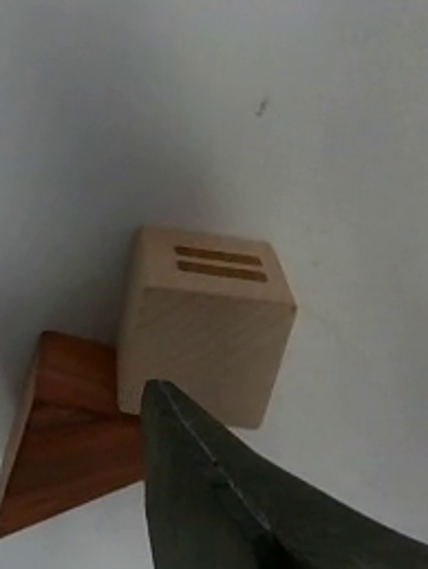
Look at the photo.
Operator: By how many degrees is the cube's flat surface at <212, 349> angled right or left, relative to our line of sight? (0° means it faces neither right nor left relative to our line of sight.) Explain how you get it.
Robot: Normal (right, down, forward): (0.12, 0.43, -0.89)
Result: 8 deg right.
